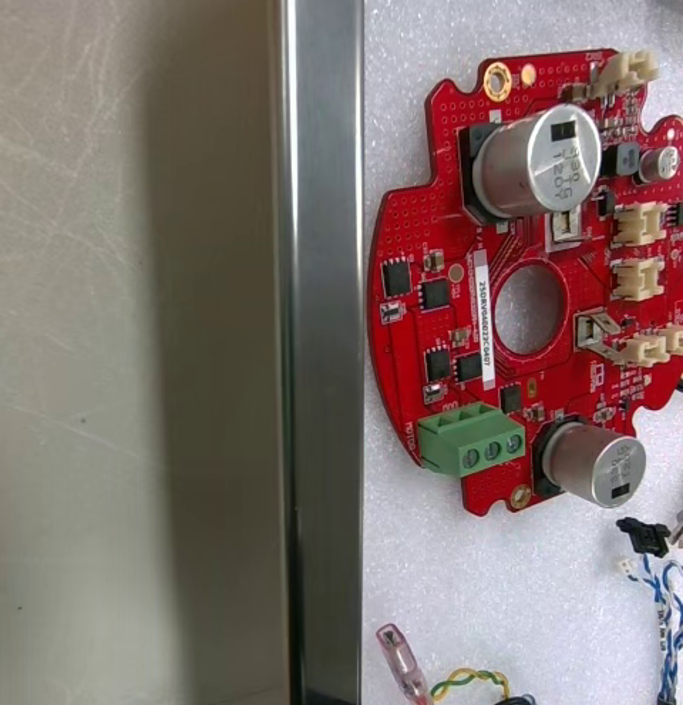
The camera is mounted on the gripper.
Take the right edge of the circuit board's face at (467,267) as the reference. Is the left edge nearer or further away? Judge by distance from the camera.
nearer
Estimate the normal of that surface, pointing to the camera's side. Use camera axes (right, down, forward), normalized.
(0.37, 0.04, -0.93)
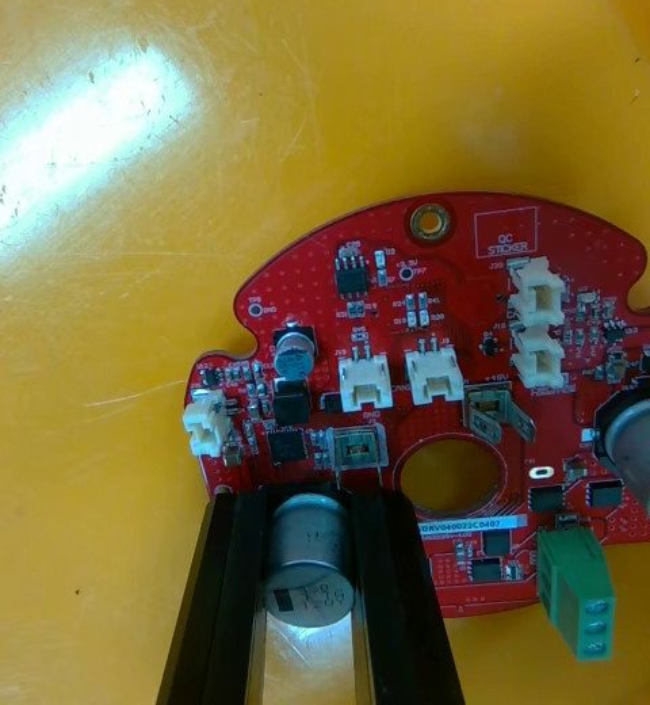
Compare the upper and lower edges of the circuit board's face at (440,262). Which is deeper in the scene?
the lower edge
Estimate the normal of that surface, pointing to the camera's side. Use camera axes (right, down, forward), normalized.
(0.04, 0.47, -0.88)
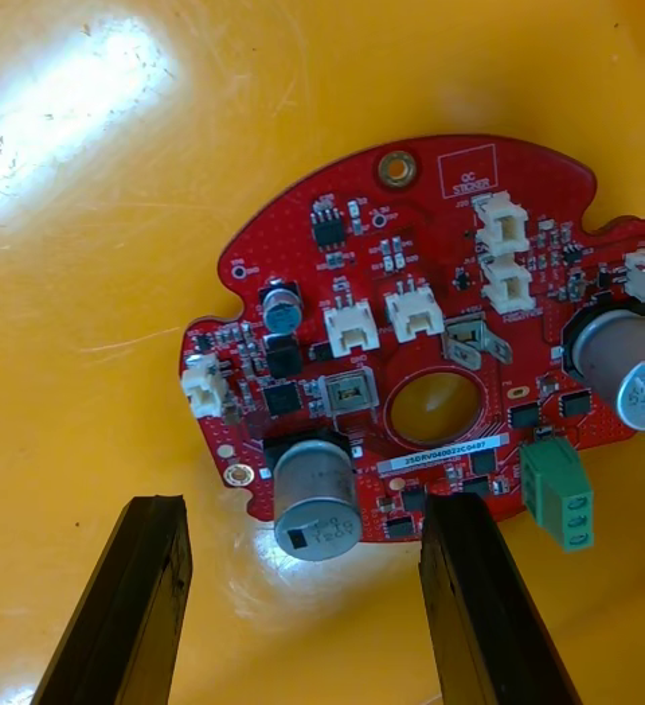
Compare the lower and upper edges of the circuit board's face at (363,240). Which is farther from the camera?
the lower edge
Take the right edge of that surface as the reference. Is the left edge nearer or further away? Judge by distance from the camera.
nearer
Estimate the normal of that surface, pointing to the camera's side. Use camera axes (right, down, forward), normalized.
(0.10, 0.55, -0.83)
